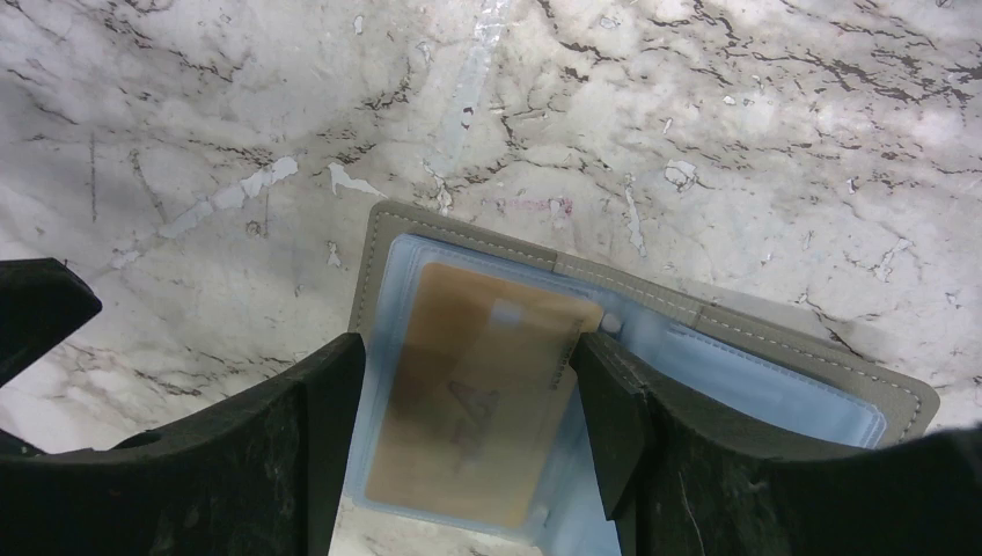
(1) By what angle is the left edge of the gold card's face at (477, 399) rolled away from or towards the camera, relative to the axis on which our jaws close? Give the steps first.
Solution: Normal (right, down, forward): [0.00, 0.30, -0.95]
Line between the fingertips: [1.00, -0.01, 0.00]
Result: 0°
